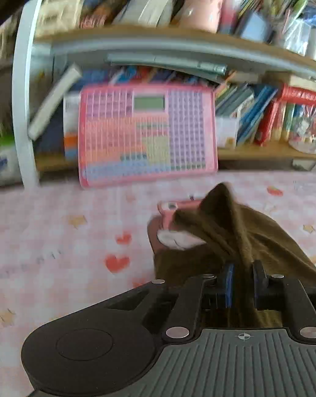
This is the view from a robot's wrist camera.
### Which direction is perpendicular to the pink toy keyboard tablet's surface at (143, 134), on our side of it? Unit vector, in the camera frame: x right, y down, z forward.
(0.18, 0.06, -0.98)

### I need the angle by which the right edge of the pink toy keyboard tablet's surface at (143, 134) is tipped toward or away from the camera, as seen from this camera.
Away by 7 degrees.

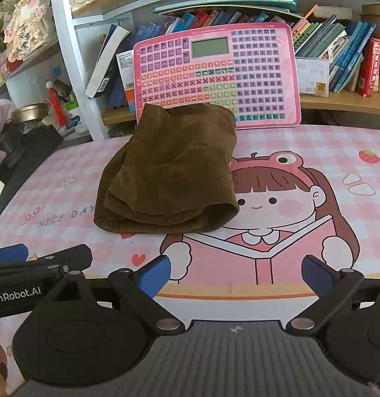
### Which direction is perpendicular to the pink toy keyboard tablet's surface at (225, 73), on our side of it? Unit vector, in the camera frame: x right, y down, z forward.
(-0.22, 0.30, -0.93)

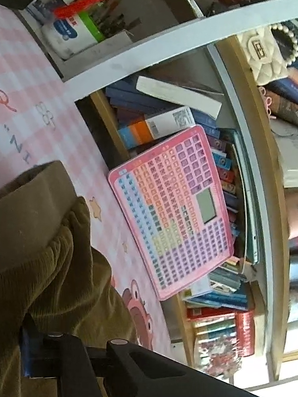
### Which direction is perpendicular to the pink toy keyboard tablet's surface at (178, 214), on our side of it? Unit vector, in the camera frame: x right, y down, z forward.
(0.43, 0.29, -0.86)

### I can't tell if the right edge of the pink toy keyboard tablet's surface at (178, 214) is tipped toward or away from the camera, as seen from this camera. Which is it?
Away.

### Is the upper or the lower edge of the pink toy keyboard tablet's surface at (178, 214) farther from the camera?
Lower.

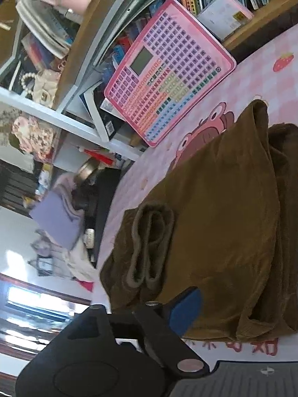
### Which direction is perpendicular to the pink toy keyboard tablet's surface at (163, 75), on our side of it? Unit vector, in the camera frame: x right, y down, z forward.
(-0.56, 0.60, -0.58)

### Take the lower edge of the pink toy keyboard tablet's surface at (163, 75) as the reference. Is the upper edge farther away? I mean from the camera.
No.

